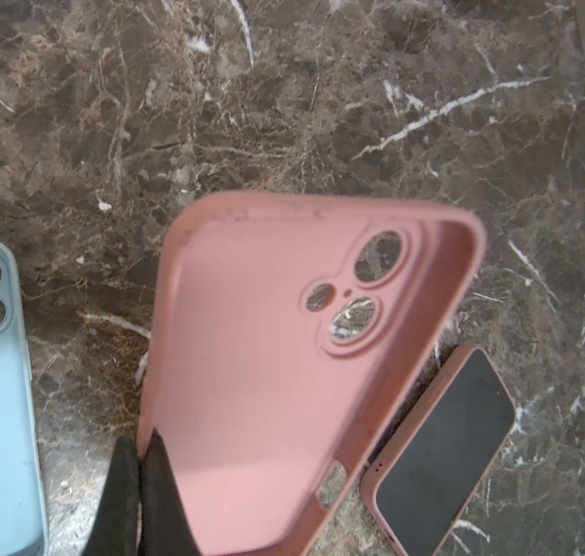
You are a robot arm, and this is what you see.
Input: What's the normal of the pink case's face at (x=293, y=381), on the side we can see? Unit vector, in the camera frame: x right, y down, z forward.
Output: [0.48, 0.45, -0.75]
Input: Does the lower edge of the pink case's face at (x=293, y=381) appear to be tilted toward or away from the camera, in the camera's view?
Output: Away
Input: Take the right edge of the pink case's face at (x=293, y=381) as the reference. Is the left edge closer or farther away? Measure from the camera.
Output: Closer
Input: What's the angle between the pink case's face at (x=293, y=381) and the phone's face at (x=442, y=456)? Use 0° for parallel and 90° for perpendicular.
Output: 31 degrees
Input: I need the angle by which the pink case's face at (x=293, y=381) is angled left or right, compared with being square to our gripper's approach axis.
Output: 4 degrees right
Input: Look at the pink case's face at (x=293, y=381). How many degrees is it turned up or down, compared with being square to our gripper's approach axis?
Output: 0 degrees
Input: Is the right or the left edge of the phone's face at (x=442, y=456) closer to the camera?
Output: Left
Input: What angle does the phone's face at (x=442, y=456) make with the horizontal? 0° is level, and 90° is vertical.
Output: 1 degree
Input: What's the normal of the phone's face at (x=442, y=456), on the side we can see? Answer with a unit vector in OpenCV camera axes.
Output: [0.67, -0.05, -0.74]
